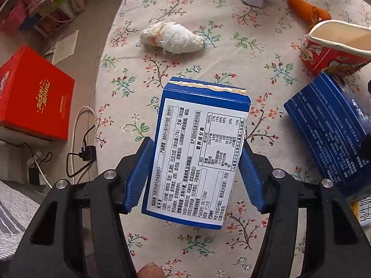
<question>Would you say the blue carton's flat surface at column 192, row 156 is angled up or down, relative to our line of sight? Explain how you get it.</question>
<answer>Normal (right, down, forward): (-0.13, 0.08, -0.99)
Result: Down</answer>
